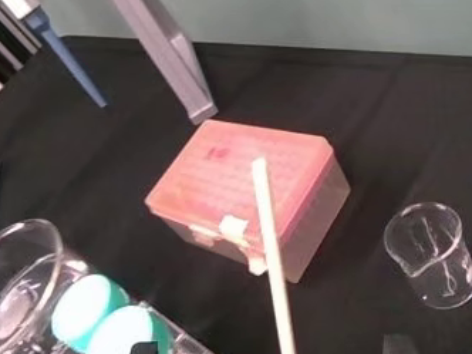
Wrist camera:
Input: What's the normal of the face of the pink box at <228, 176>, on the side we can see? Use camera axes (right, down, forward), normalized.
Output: [-0.47, -0.59, -0.65]
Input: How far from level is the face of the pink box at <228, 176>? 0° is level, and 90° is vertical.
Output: 2 degrees
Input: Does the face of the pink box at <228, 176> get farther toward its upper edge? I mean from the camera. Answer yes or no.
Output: Yes
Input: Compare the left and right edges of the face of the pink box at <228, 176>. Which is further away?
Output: The left edge
